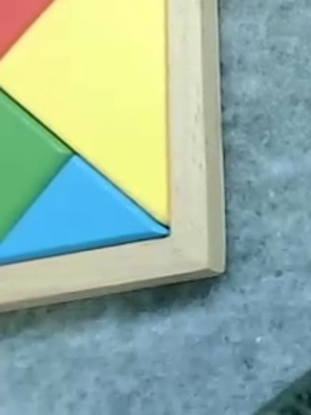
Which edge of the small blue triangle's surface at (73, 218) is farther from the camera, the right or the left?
left
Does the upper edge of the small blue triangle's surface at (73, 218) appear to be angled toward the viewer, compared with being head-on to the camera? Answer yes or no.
no
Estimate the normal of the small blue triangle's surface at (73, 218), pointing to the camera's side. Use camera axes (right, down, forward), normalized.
(-0.55, -0.21, -0.81)
